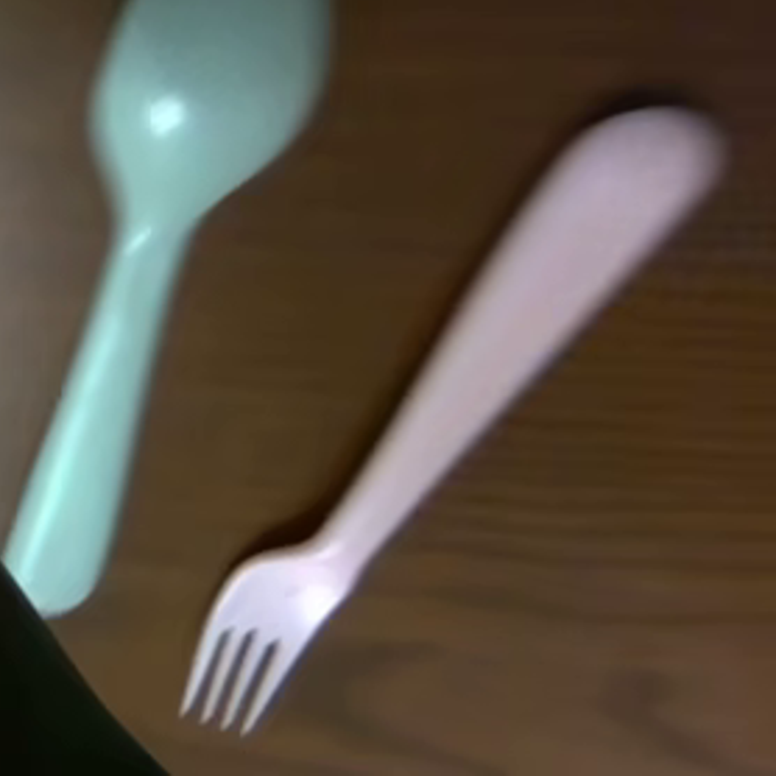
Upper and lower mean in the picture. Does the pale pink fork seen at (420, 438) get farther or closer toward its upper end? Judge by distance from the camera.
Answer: Closer
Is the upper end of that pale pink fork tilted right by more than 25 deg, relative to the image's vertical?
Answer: Yes
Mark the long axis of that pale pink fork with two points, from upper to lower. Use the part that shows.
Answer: (688, 112) and (188, 718)
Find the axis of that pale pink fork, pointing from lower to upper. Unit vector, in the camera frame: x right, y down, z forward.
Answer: (0.51, -0.75, -0.42)
